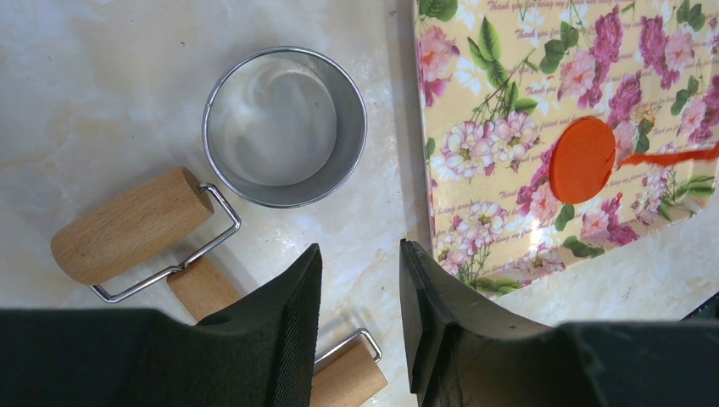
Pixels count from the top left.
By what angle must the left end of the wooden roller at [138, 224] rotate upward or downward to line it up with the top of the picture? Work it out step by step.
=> Ends: left [64, 271]; right [201, 184]
Result: turn it up by 33°
